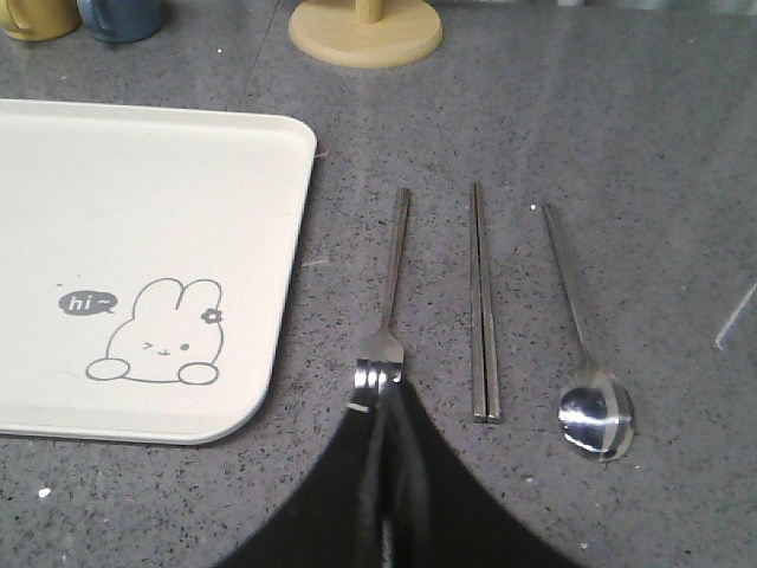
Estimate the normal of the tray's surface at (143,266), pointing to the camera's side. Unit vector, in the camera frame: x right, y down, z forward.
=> x=0.03, y=-0.65, z=-0.76
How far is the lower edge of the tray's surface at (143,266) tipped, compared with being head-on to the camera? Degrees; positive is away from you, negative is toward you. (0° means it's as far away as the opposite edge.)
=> -44
